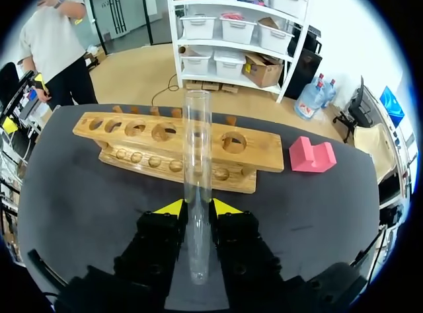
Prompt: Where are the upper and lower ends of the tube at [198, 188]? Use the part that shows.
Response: [198, 90] and [199, 284]

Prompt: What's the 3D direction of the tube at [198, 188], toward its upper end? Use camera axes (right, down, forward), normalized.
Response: (0.00, -1.00, -0.06)

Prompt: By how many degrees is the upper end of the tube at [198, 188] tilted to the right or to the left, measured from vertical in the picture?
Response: 0 degrees

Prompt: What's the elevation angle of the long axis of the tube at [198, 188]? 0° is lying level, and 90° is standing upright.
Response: 30 degrees

